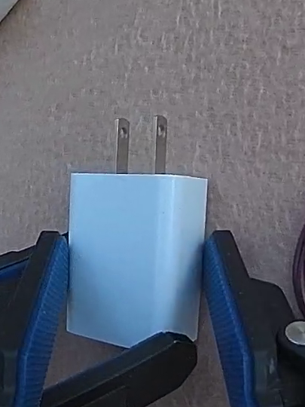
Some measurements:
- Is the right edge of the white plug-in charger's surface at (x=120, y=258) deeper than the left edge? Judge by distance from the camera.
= No.
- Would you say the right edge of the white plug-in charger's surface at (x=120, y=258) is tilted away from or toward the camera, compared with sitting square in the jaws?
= Toward.
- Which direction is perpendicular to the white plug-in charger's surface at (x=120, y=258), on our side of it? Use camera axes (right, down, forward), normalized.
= (-0.44, 0.01, -0.90)
